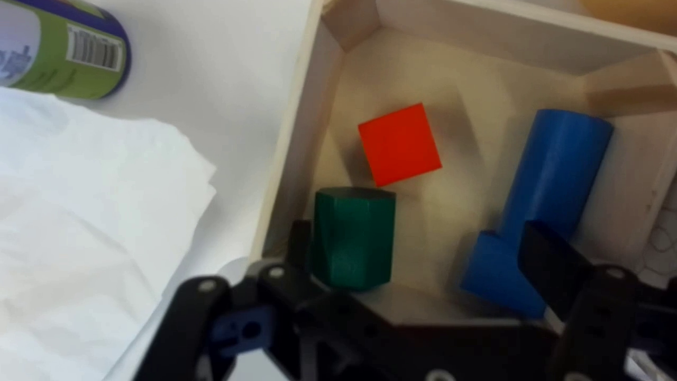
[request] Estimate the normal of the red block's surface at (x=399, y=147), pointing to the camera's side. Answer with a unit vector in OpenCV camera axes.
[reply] [-0.14, 0.13, -0.98]
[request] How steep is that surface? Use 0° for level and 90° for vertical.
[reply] 2°
